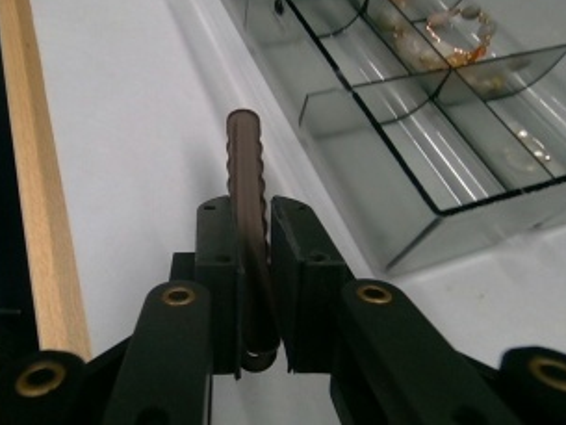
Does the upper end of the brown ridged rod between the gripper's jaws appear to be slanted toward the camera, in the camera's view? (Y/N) N
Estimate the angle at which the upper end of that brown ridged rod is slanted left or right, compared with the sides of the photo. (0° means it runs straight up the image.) left by 6 degrees
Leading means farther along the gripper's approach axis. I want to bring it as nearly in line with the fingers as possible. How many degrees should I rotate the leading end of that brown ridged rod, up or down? turn it down by 38 degrees
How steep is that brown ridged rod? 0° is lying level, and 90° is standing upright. 3 degrees
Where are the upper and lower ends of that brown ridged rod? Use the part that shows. 239,110 and 266,370
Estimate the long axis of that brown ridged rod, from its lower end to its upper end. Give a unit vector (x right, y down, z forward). (-0.13, -0.84, 0.53)
